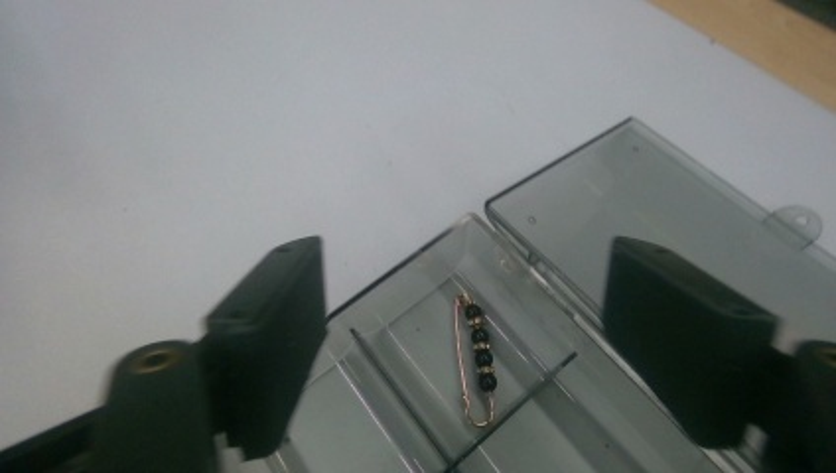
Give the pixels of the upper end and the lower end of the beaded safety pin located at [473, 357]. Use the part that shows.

[465, 294] and [482, 426]

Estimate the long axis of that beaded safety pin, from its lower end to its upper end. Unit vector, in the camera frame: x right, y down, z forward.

(-0.08, -0.89, 0.44)

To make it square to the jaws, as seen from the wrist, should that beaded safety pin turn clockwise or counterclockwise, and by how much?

turn it CW by 6°

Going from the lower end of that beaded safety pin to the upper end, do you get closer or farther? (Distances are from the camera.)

farther

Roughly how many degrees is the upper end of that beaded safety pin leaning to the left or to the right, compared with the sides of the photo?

left by 7°

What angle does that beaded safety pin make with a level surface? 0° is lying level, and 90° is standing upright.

2°

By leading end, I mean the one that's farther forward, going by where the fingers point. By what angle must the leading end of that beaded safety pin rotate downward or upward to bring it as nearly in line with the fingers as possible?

turn it down by 46°

